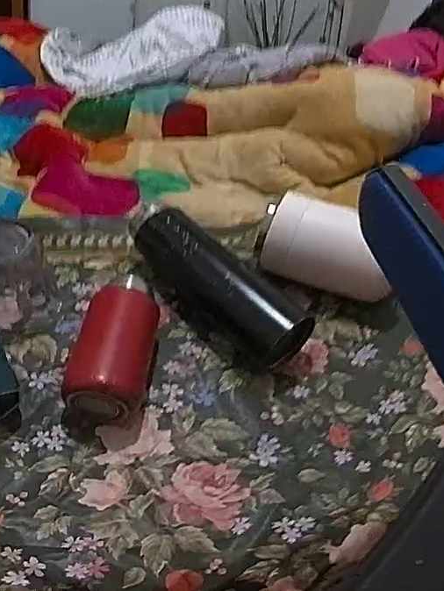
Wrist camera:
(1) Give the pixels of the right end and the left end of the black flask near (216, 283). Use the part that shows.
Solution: (297, 352) and (137, 211)
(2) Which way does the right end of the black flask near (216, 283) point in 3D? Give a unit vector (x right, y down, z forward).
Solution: [0.65, 0.60, -0.46]
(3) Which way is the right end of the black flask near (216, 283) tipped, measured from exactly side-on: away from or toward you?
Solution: Toward me.
